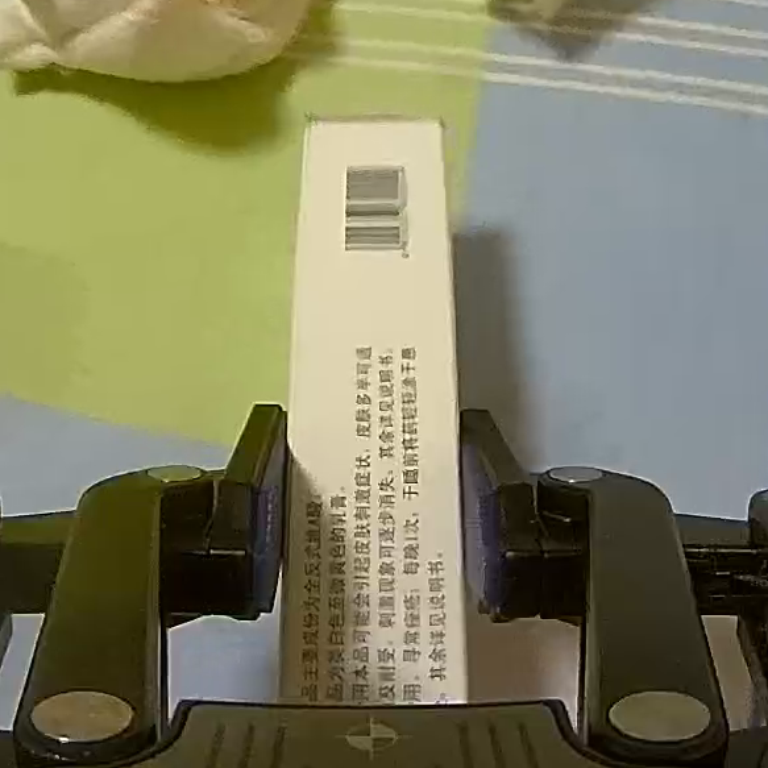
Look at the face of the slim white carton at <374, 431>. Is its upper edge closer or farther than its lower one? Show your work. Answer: Normal (right, down, forward): (-0.04, -0.48, -0.88)
Result: Farther
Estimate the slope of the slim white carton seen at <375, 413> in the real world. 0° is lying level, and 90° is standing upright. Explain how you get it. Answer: Ends: upper <376, 120>; lower <373, 704>
Axis, lower to upper (right, down, forward): (0.00, -0.88, 0.48)
Up: (-0.08, -0.32, -0.95)
Result: 10°
